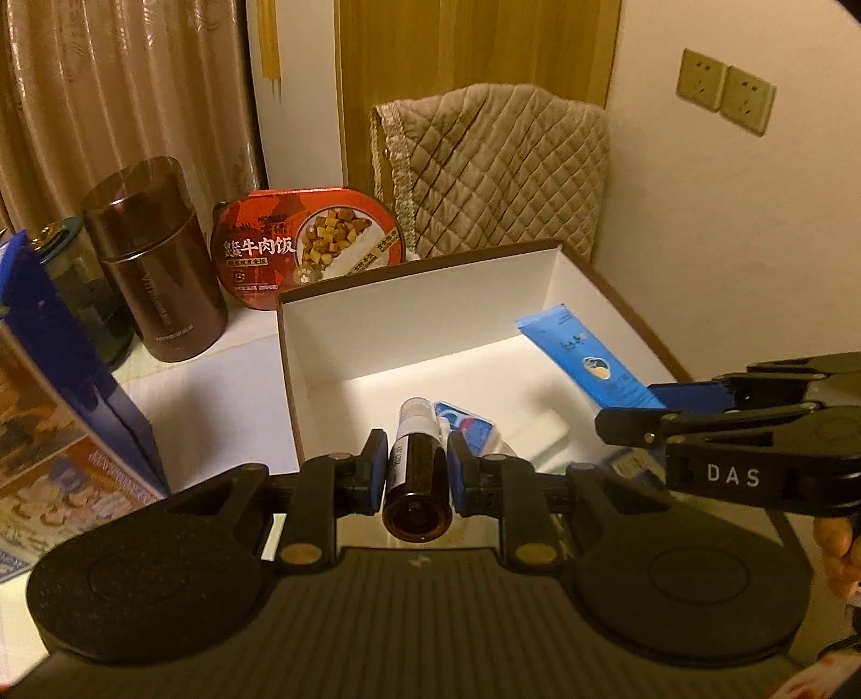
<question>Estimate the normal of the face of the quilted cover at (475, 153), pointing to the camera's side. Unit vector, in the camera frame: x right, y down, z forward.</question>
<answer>x=0.51, y=0.55, z=-0.66</answer>
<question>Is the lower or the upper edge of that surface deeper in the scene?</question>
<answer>Lower</answer>
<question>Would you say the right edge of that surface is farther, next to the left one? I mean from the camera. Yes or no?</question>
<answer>Yes</answer>
